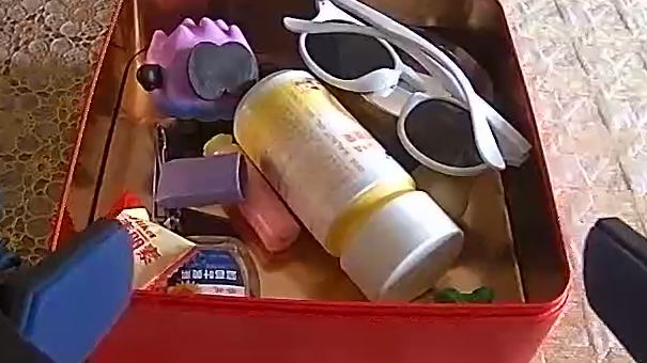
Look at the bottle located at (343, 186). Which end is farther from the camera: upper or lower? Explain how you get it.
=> Ends: upper (259, 81); lower (429, 289)
Axis, lower to upper (right, down, forward): x=-0.55, y=-0.70, z=0.46
Result: Upper.
